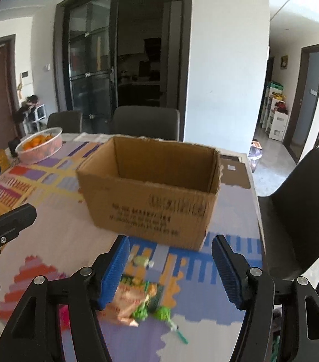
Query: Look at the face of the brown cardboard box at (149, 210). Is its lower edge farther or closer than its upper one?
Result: Farther
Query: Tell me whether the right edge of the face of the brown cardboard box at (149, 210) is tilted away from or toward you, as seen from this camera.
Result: Toward me
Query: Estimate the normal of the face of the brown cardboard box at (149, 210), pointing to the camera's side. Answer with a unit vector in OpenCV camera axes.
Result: (-0.28, 0.59, -0.75)
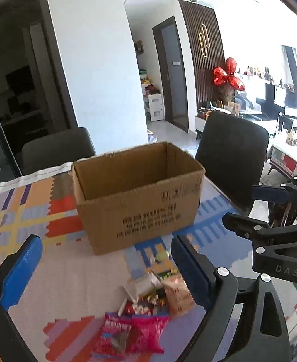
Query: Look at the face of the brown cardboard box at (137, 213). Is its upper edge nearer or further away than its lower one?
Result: Nearer
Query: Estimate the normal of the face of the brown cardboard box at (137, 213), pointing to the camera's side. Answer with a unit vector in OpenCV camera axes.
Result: (0.37, 0.54, -0.75)
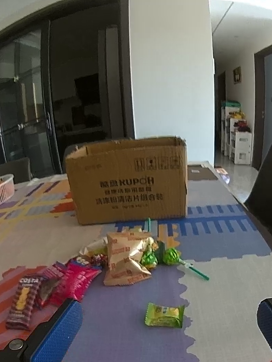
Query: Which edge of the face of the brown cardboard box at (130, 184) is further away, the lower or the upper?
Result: The lower edge
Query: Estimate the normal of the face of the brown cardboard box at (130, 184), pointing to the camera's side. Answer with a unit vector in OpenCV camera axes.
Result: (-0.09, 0.35, -0.93)
